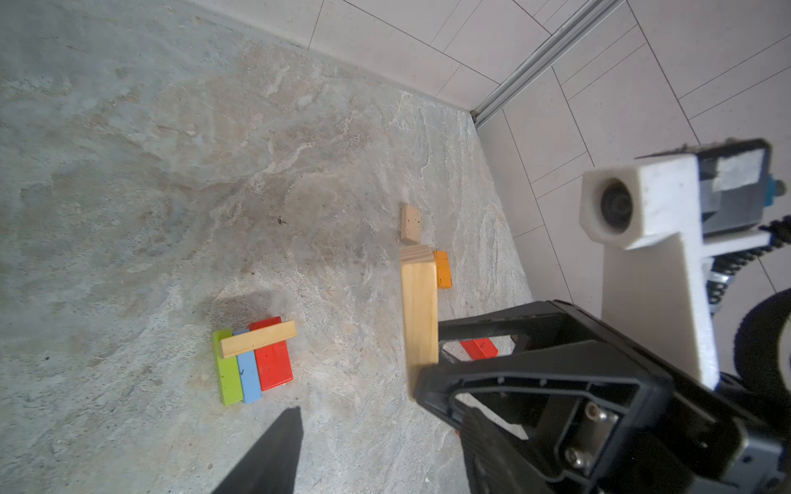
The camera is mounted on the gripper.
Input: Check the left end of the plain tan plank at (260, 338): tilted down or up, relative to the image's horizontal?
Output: Down
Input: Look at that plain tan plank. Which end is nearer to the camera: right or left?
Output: Left
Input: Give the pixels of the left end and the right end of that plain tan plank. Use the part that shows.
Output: (220, 350) and (295, 327)
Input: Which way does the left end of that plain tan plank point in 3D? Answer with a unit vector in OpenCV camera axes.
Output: [-0.75, 0.12, -0.65]
